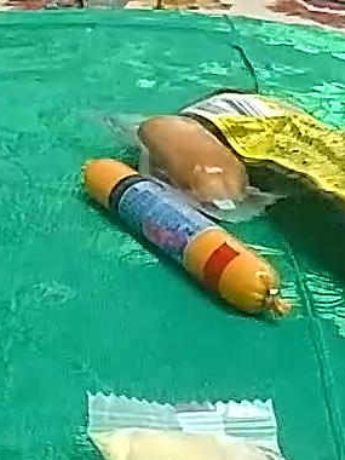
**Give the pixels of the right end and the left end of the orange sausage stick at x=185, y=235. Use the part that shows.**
x=279, y=314 and x=86, y=163

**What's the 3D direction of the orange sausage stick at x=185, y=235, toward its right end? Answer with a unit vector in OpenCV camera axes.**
[0.52, 0.44, -0.73]

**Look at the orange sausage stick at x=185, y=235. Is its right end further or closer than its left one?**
Closer.

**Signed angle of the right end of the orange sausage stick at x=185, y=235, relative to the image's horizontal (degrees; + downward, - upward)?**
38

